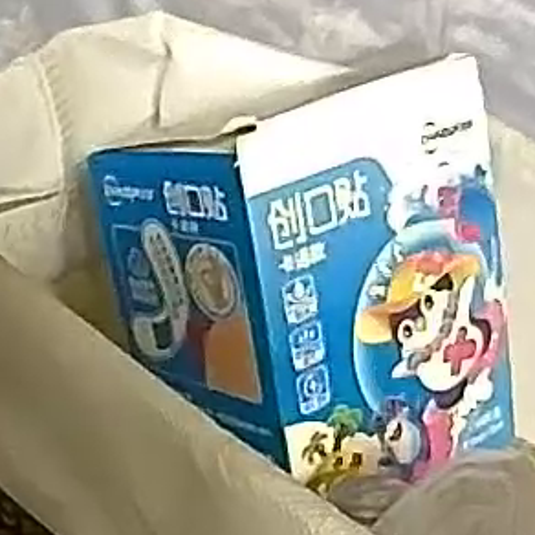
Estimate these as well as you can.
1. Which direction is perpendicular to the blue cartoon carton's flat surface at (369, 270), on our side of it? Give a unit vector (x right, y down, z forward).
[0.62, 0.04, -0.78]
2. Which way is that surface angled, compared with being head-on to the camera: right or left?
Right
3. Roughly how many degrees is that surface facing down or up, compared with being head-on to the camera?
4° down
